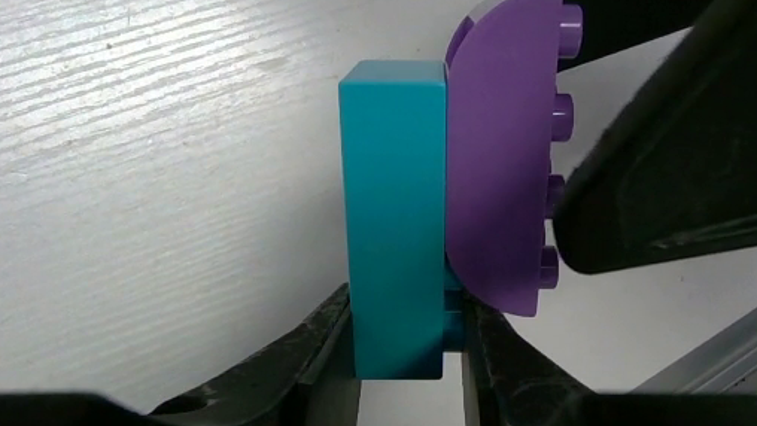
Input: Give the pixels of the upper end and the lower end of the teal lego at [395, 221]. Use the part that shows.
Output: [392, 61] and [399, 378]
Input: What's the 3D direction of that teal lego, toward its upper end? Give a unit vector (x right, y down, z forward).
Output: [-0.03, -0.93, -0.37]
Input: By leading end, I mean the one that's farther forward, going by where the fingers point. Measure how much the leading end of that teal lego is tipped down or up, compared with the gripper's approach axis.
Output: 63 degrees up.
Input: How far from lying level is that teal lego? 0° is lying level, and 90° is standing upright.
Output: 19 degrees.
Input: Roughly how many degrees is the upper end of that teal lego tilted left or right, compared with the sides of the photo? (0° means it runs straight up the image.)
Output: 1 degree left.
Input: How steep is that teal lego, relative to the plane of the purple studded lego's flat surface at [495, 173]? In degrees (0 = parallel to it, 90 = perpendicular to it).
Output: 2 degrees.
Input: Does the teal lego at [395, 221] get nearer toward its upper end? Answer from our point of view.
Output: Yes.
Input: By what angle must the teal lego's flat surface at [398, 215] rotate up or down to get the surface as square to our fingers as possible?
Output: Turn it 27 degrees down.
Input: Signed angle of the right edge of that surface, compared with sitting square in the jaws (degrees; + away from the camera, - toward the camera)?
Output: 1
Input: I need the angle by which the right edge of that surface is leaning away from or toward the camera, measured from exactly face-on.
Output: 3 degrees toward the camera.
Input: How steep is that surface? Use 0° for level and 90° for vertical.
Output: 30 degrees.
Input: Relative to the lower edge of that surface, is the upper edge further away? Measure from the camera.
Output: No.
